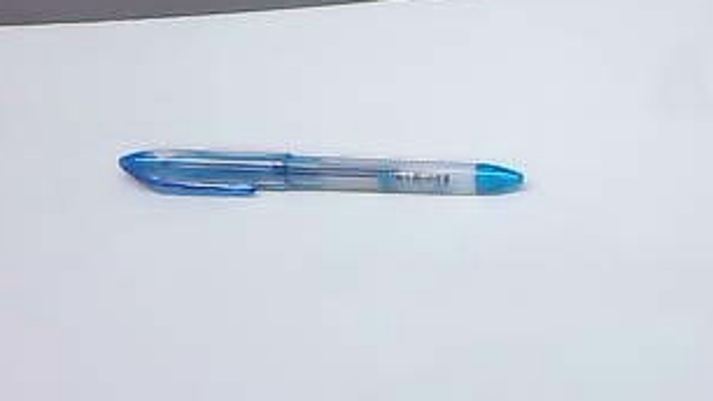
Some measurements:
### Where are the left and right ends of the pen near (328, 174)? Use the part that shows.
(119, 169) and (523, 179)

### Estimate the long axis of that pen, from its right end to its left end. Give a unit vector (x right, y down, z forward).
(-0.96, -0.04, 0.26)

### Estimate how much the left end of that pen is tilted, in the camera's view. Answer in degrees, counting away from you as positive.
17

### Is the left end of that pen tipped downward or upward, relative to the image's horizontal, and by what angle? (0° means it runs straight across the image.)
upward by 1 degree

